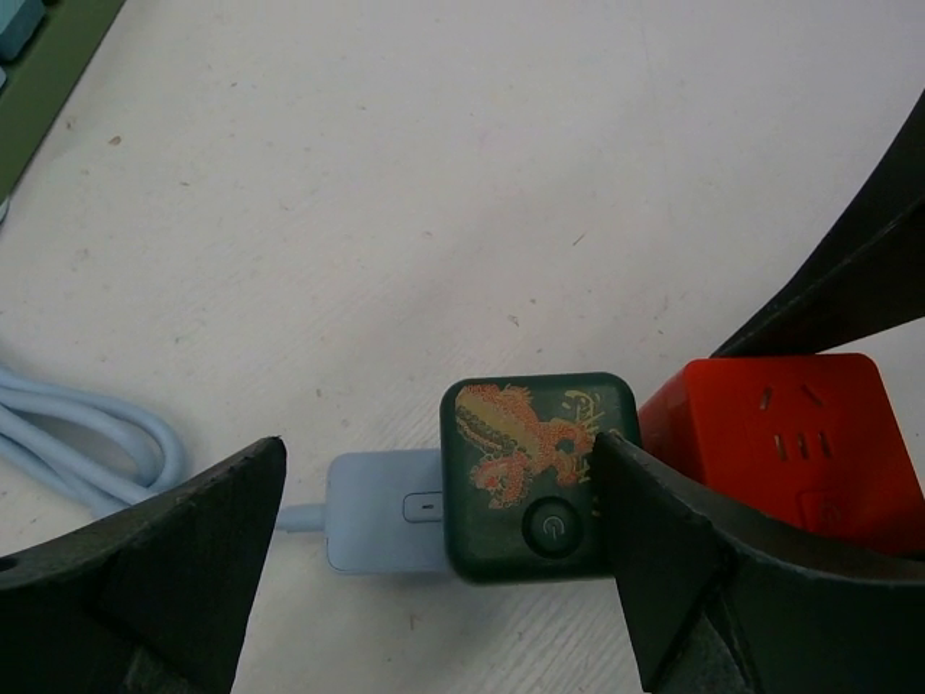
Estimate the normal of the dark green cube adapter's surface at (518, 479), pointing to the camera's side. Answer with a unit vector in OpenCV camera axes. x=-0.06, y=-0.41, z=-0.91
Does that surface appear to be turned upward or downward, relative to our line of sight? Upward
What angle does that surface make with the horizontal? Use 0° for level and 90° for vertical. 9°
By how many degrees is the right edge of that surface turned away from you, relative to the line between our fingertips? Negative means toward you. -3
